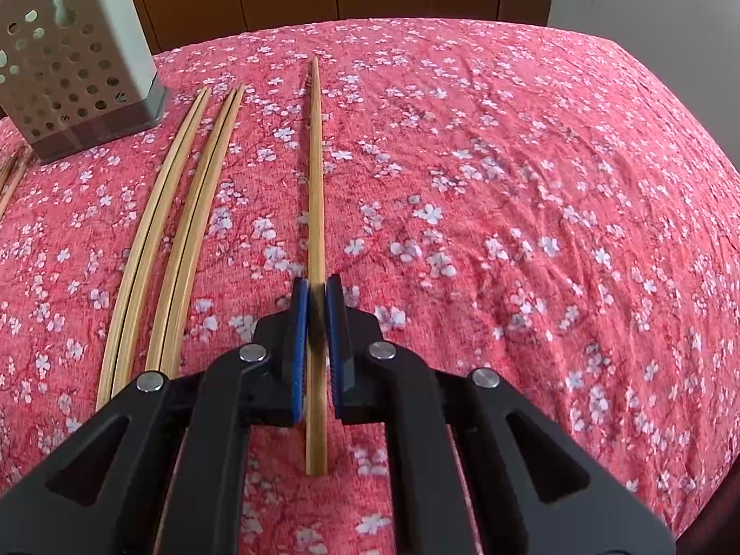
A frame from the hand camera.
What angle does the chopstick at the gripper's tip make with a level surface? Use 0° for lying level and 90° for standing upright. 0 degrees
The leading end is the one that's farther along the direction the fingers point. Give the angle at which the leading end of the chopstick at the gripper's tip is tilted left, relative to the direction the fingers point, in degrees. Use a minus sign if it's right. 0
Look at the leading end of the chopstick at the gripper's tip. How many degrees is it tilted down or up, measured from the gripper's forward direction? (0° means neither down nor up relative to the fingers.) Up by 35 degrees
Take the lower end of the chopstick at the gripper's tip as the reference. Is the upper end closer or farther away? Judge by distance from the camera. Farther away
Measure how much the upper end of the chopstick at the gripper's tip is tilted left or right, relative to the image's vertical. 0 degrees
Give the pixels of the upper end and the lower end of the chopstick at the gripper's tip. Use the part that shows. x=316, y=57 and x=316, y=475
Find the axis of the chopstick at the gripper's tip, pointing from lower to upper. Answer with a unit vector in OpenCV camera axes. x=-0.09, y=-0.89, z=0.45
